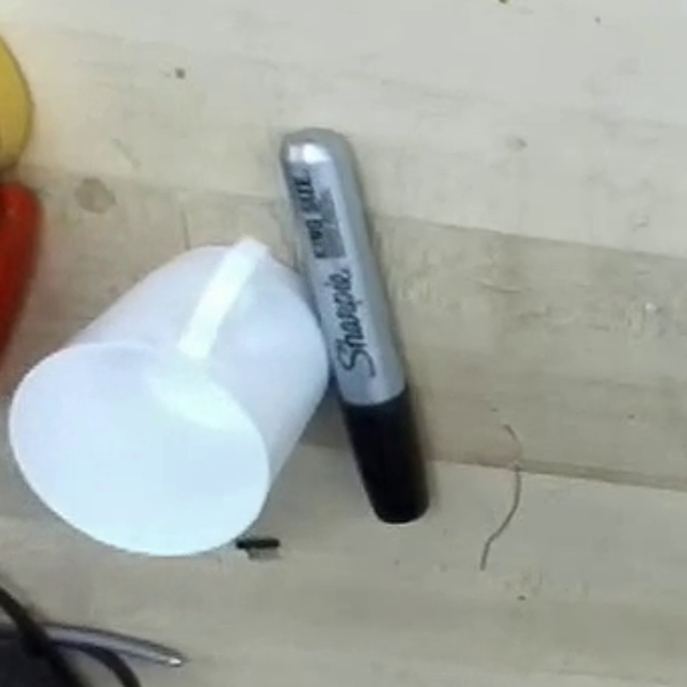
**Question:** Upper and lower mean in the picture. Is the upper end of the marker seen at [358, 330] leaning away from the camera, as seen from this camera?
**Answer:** No

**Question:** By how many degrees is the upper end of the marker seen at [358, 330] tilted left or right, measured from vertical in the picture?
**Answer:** Left by 14°

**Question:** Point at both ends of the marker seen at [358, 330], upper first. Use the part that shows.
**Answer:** [307, 129] and [406, 522]

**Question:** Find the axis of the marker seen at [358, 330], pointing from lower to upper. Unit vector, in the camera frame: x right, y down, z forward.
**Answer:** (-0.20, -0.90, -0.38)

